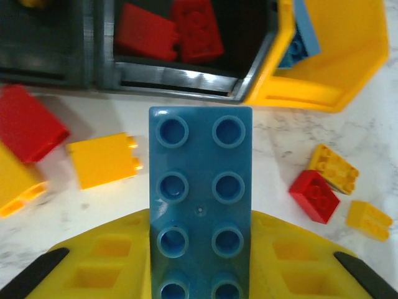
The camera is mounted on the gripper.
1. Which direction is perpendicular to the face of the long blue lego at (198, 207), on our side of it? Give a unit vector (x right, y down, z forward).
x=0.00, y=0.10, z=-0.99
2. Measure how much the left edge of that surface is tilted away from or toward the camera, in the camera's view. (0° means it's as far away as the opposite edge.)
0°
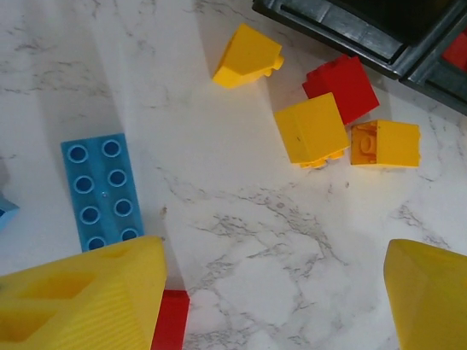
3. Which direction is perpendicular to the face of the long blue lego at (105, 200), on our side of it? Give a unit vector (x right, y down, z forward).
x=0.30, y=-0.01, z=-0.96
